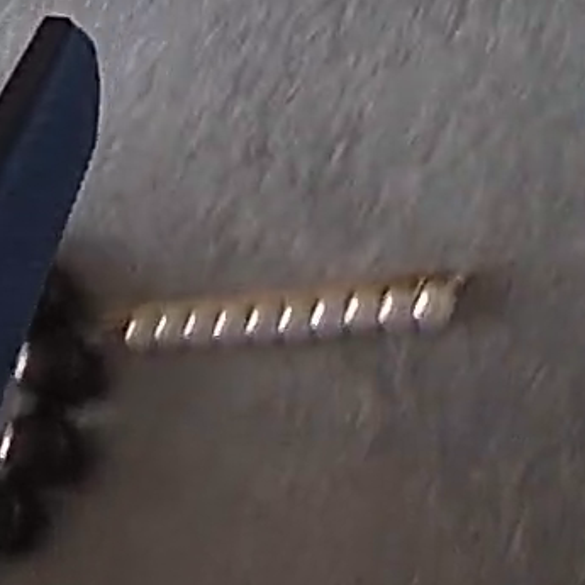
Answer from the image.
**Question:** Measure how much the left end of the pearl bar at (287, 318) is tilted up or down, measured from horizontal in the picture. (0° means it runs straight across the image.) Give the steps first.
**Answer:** Ends: left (102, 330); right (471, 294)
Result: 6° down

